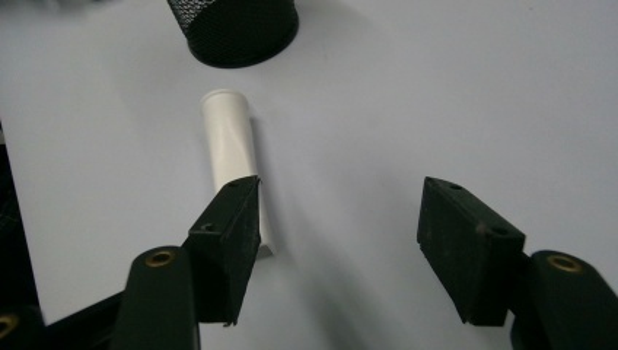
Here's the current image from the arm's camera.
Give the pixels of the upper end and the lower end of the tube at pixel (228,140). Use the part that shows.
(222,89) and (235,189)
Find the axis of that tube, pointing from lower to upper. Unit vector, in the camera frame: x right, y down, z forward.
[-0.21, -0.90, 0.39]
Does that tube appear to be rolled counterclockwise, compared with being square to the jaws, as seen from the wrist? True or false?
true
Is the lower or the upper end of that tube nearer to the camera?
lower
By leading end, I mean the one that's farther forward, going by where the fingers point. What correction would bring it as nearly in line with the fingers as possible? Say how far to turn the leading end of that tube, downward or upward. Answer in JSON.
{"turn": "down", "degrees": 49}
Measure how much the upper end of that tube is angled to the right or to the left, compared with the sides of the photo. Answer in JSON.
{"direction": "left", "degrees": 7}
